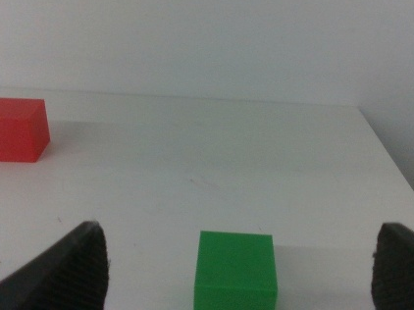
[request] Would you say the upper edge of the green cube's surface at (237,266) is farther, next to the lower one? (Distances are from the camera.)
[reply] yes
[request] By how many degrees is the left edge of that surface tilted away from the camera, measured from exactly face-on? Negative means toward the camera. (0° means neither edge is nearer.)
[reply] -6
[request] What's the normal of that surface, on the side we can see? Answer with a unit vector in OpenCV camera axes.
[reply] (0.04, -0.85, -0.52)
